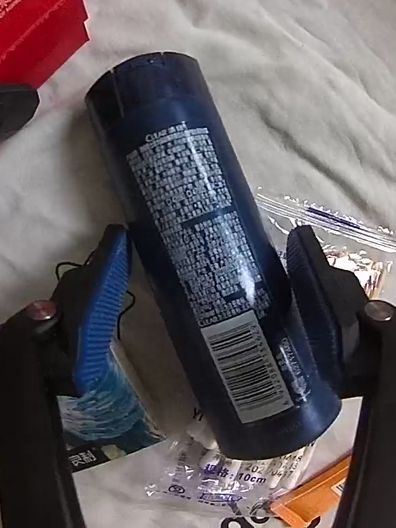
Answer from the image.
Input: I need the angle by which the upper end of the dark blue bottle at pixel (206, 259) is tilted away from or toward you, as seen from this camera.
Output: 3 degrees away.
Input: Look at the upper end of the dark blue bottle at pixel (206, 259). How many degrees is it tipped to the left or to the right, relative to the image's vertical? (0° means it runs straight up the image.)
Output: 21 degrees left.
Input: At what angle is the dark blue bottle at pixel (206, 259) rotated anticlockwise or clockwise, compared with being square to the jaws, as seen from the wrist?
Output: 25 degrees anticlockwise.
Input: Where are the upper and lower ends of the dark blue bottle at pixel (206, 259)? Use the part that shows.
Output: (134, 58) and (287, 453)
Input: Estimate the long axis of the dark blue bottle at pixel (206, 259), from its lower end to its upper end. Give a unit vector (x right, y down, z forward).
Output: (-0.35, -0.94, 0.03)
